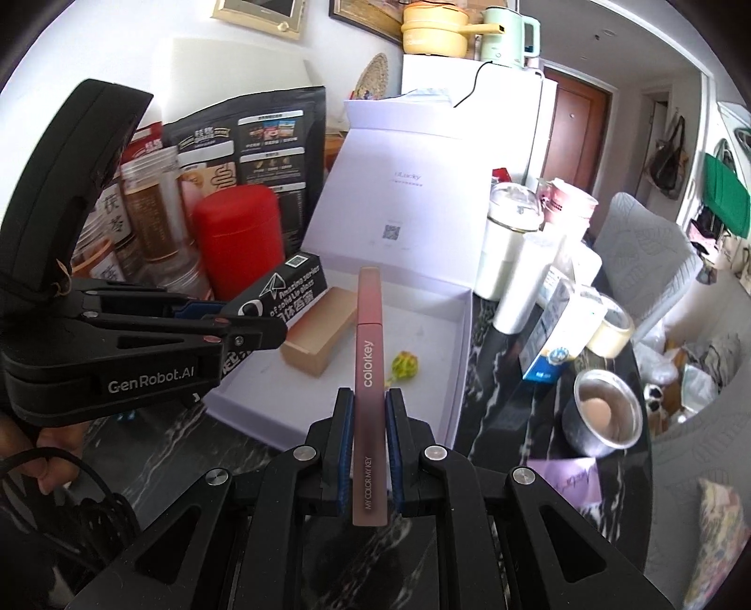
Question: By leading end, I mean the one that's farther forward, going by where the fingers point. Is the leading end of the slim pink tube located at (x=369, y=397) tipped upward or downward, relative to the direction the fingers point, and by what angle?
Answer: Up by 43 degrees

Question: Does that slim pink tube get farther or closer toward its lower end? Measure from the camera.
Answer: Closer

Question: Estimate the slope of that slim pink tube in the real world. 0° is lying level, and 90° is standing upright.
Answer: 15 degrees

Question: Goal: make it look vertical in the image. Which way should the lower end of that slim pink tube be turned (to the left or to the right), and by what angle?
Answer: Turn it left by 1 degree

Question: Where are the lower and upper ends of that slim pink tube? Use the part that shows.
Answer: (x=370, y=526) and (x=368, y=267)

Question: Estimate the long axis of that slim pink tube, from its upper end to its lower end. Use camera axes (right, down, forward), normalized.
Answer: (0.02, 0.82, -0.58)

